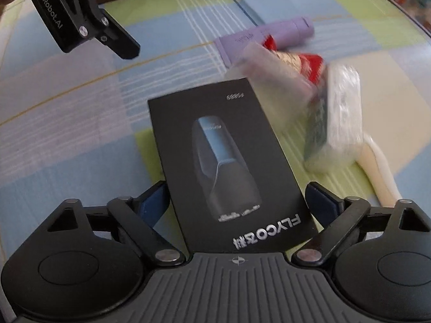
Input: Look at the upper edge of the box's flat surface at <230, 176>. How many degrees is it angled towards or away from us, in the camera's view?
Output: Away from us by 17°.
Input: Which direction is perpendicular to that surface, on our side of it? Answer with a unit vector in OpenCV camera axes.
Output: (0.05, -0.35, -0.94)
